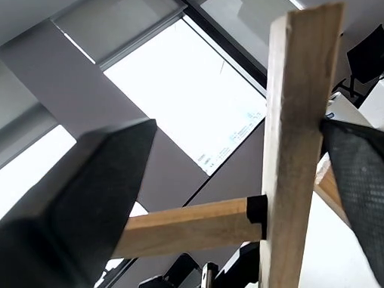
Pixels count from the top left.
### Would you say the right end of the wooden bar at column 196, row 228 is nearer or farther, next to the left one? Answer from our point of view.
Nearer.

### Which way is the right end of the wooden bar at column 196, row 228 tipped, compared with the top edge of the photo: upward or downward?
Up.

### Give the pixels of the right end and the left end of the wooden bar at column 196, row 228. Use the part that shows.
column 268, row 215 and column 113, row 242

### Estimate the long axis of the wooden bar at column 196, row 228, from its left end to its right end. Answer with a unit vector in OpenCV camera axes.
[0.93, -0.20, -0.32]

